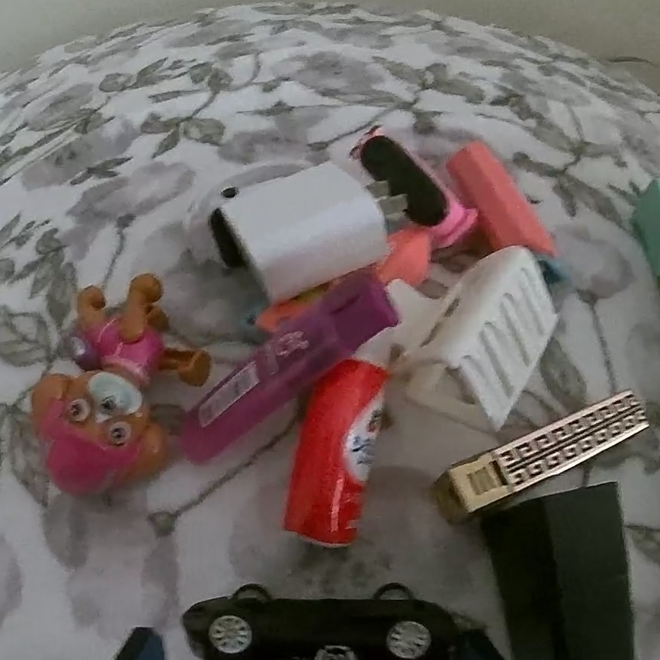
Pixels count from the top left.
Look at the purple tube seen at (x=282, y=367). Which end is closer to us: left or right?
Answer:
the right end
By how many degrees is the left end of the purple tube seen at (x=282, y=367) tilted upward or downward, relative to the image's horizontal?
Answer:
downward by 39°
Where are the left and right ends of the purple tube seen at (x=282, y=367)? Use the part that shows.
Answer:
(x=182, y=453) and (x=386, y=286)
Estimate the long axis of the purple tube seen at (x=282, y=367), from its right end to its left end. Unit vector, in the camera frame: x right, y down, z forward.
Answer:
[-0.73, 0.59, 0.34]
